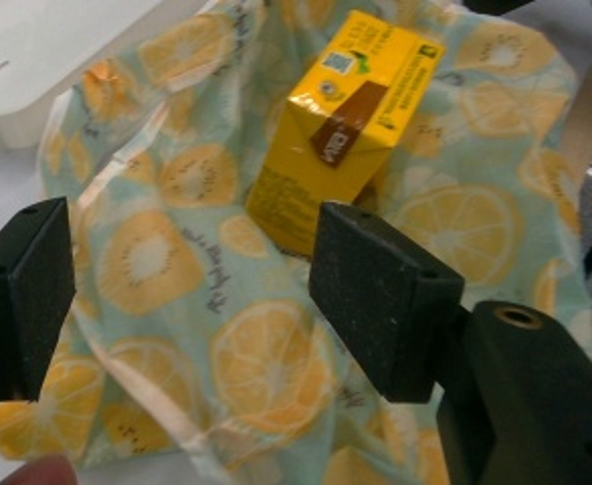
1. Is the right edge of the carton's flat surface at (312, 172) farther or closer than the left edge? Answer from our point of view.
Closer
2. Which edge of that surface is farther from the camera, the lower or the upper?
The lower edge
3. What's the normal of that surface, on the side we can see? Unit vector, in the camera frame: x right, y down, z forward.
[-0.38, 0.72, -0.58]
